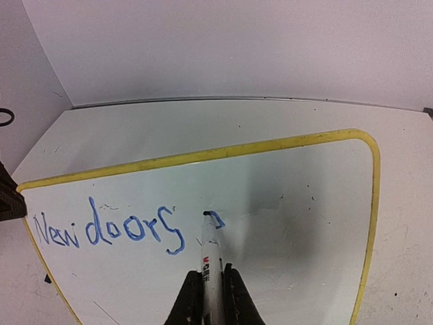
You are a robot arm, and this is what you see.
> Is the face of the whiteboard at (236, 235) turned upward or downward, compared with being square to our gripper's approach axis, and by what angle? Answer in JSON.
{"direction": "up", "degrees": 12}
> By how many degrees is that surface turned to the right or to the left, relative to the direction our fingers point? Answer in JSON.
{"direction": "left", "degrees": 8}
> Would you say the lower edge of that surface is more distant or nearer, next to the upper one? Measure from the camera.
More distant
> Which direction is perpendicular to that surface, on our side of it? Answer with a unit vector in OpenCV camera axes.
(-0.11, 0.23, -0.97)
